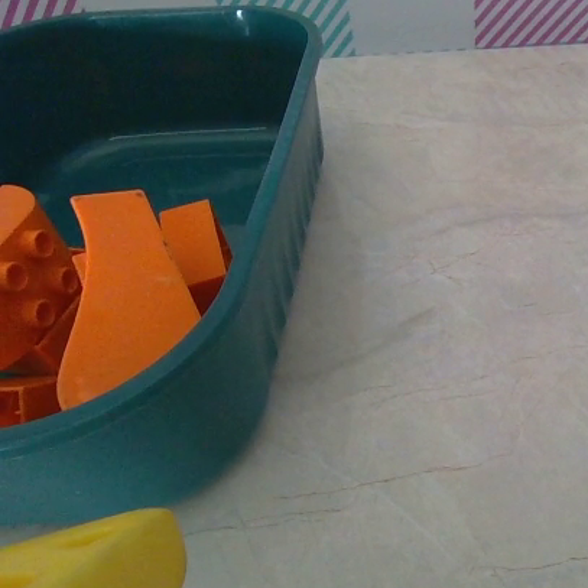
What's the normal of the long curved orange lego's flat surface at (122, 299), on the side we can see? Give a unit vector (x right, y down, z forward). [0.19, -0.55, -0.81]
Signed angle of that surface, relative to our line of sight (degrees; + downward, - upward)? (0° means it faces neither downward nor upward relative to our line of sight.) -33
